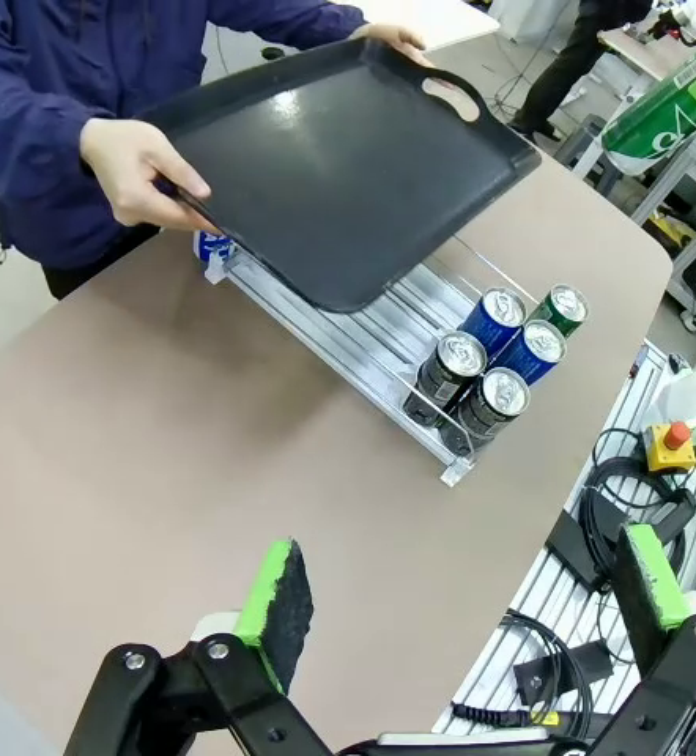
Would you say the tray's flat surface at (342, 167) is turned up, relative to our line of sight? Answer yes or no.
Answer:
Yes.
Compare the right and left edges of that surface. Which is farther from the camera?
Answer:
The right edge.
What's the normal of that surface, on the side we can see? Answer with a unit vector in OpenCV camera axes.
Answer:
(0.25, -0.46, -0.85)
